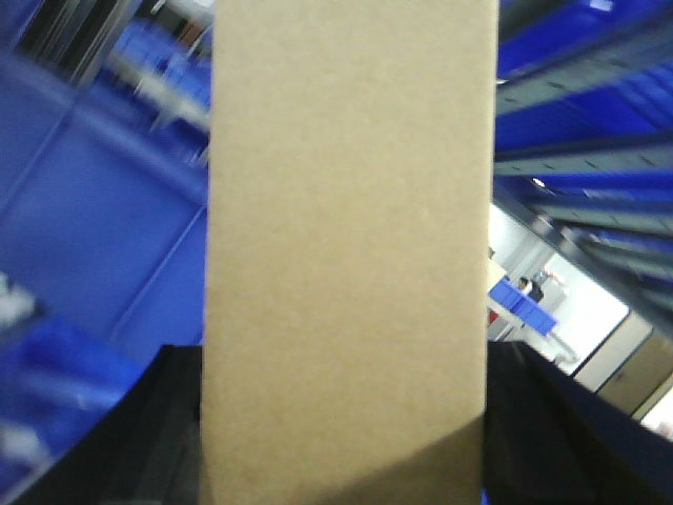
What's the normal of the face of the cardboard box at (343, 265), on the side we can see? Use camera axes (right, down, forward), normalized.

[-0.02, 0.03, -1.00]

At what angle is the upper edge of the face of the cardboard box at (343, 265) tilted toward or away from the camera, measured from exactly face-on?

3° toward the camera

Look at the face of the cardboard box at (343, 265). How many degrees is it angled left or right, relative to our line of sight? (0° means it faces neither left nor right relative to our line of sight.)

1° left

